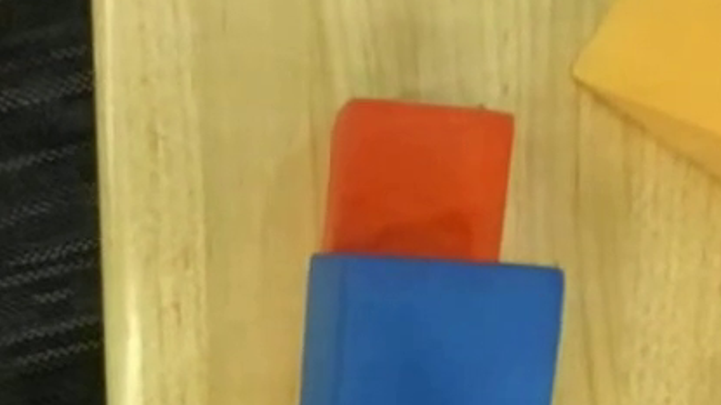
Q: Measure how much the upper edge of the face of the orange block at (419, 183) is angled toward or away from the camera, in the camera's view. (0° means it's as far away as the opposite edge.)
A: 2° away from the camera
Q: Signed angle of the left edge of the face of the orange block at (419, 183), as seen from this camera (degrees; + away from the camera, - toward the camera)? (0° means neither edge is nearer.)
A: -7
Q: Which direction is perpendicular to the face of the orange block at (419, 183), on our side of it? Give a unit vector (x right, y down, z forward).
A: (0.08, -0.02, -1.00)
